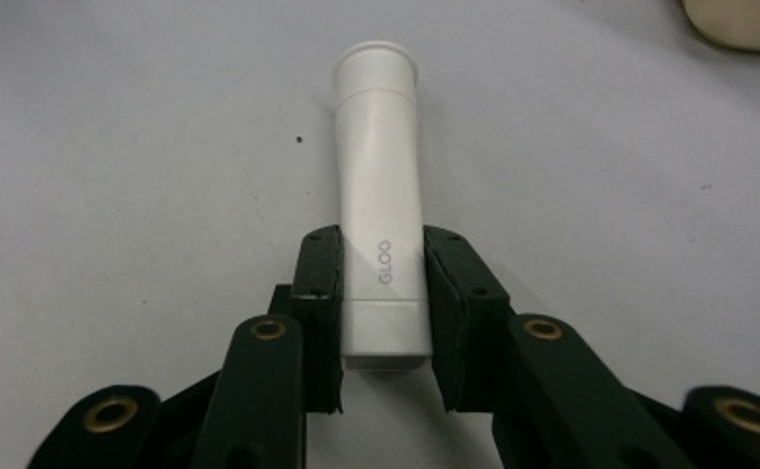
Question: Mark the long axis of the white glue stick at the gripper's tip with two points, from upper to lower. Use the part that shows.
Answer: 373,41 and 390,366

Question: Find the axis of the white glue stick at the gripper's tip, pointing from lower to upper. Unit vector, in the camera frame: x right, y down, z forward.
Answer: [-0.04, -0.91, 0.42]

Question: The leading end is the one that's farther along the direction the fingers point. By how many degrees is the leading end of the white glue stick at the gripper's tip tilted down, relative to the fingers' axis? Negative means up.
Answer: -47

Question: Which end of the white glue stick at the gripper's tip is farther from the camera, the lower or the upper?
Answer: The upper end.

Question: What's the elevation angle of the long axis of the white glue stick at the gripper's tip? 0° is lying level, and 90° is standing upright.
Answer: 4°.

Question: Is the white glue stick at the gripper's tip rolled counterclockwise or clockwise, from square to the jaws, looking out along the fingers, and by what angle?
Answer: 1° counterclockwise.

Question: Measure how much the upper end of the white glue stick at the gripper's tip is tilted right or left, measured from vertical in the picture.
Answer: 3° left.

